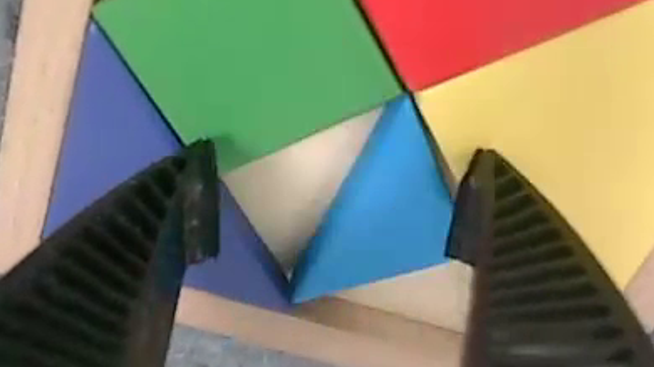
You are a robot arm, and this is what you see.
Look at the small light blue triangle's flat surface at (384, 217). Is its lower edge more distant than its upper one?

yep

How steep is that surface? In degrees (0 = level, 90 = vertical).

7 degrees

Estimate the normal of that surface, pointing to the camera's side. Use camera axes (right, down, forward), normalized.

(-0.02, 0.59, -0.81)

